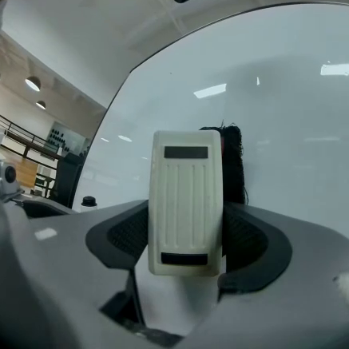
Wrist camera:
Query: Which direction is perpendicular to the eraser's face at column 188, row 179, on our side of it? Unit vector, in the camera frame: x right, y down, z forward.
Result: x=-0.19, y=-0.05, z=-0.98
